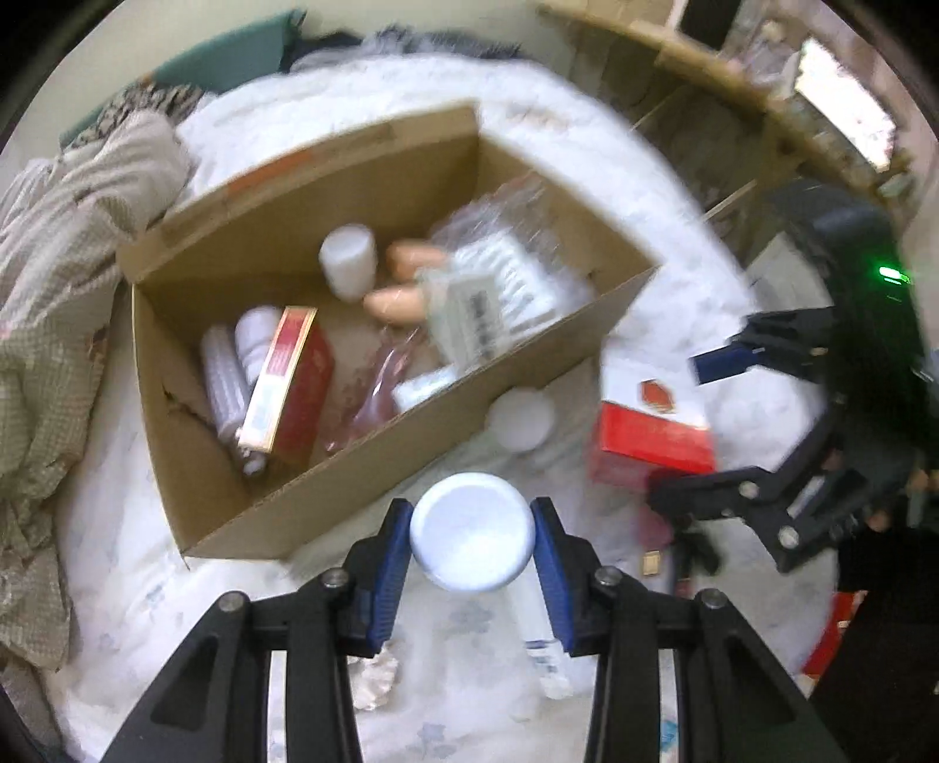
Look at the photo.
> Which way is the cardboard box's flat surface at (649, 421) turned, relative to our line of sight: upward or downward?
Upward
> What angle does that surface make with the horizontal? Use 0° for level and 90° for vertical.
19°
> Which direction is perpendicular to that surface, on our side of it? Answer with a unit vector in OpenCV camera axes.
(0.05, -0.71, -0.71)
